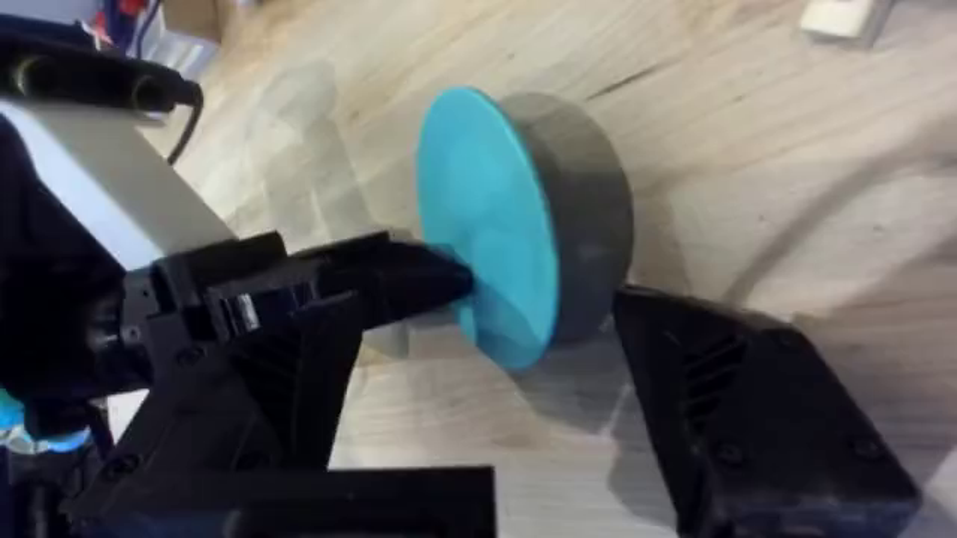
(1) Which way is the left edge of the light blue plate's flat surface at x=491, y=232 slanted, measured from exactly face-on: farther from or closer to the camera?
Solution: farther from the camera
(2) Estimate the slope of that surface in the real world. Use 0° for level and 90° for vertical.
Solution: 25°
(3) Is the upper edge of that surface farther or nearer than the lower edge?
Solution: nearer
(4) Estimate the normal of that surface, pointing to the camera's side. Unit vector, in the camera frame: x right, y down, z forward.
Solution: x=-0.88, y=0.24, z=-0.40
